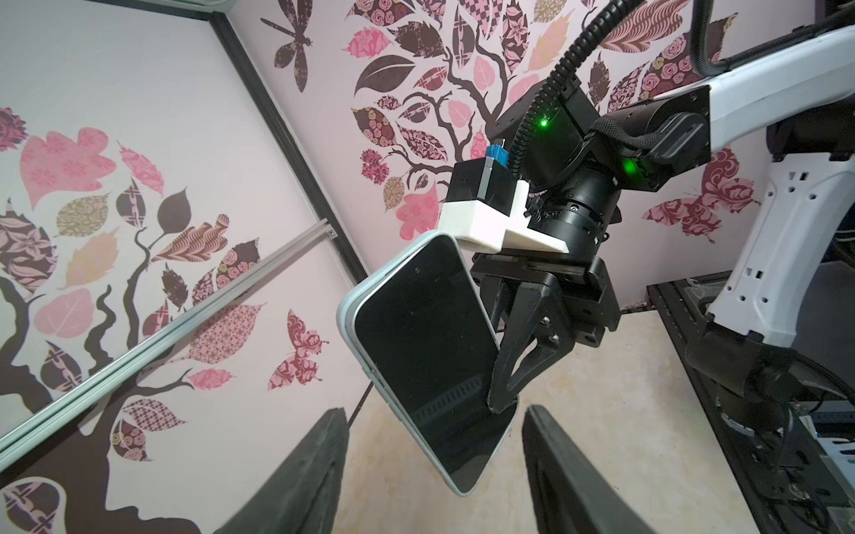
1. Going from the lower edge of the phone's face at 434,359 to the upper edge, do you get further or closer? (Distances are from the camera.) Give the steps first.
Normal (right, down, forward): [0.59, 0.15, -0.79]
Result: closer
